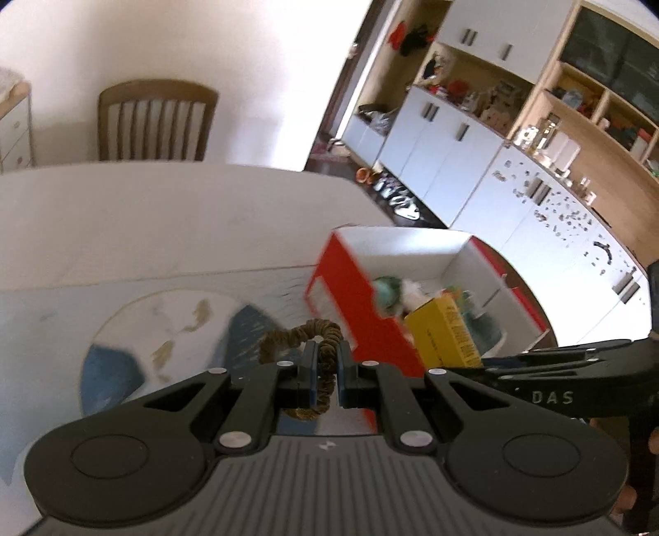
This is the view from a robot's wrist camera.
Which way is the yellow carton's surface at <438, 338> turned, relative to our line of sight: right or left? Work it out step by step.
Normal (right, down, forward): x=-0.75, y=-0.13, z=-0.65
Result: left

